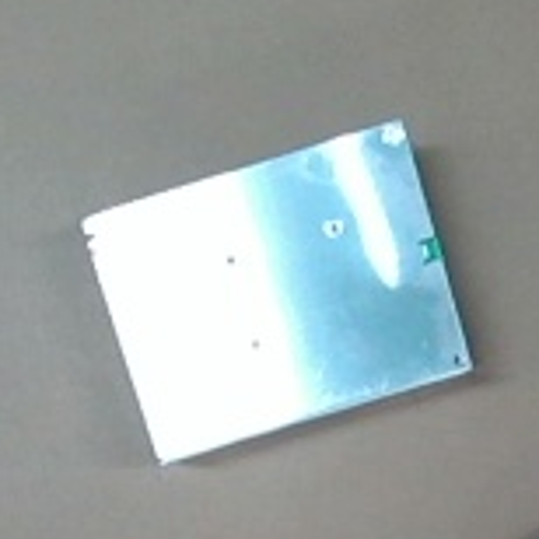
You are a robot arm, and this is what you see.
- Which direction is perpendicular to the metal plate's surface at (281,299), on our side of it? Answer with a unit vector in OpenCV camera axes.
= (-0.09, -0.08, -0.99)
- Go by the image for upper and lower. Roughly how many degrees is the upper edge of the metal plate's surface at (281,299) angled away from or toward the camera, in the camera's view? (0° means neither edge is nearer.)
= 4 degrees away
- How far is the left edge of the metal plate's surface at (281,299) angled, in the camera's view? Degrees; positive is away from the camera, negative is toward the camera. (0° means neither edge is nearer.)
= 5
